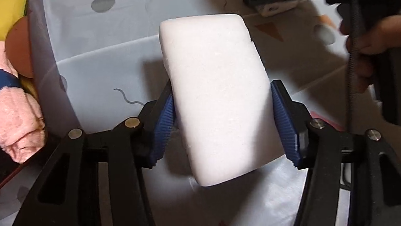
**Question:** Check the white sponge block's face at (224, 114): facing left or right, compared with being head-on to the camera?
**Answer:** Right.

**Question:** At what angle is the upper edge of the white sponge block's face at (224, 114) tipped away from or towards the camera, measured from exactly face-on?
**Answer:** Away by 9°.

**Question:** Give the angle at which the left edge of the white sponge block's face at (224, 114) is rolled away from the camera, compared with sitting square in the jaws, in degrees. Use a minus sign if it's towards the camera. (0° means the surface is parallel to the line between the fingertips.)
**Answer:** -13

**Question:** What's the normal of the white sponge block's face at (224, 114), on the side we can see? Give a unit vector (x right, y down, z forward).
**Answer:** (0.13, -0.16, -0.98)

